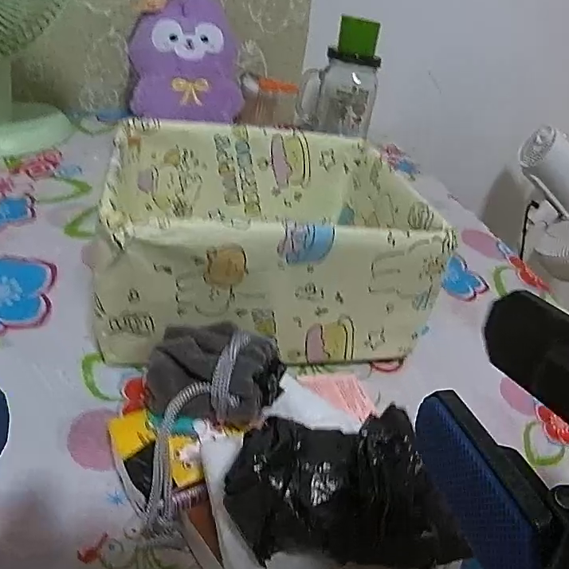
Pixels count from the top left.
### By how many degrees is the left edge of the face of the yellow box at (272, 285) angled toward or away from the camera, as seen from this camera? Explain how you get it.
Normal (right, down, forward): [0.24, 0.62, -0.75]
Result: 17 deg toward.

